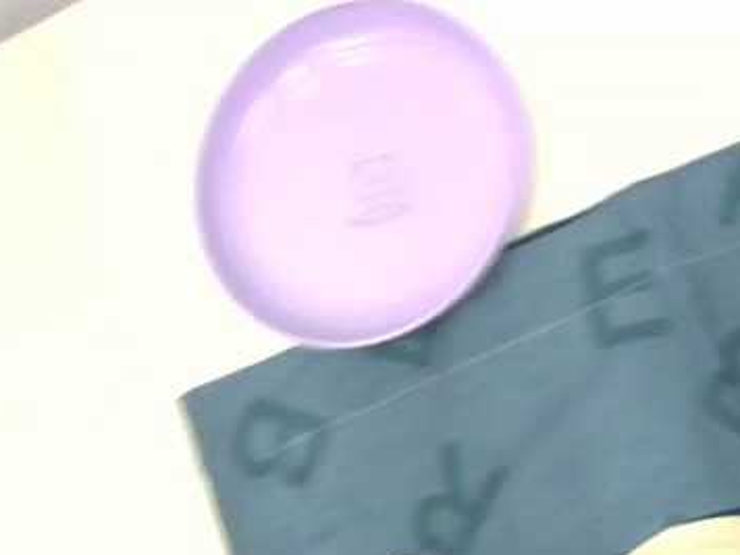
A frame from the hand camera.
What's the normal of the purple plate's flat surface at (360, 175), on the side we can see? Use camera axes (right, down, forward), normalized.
[-0.49, -0.32, -0.81]

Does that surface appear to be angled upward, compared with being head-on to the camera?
yes

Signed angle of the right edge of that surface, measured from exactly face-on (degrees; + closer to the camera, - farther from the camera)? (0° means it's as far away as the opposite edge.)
33

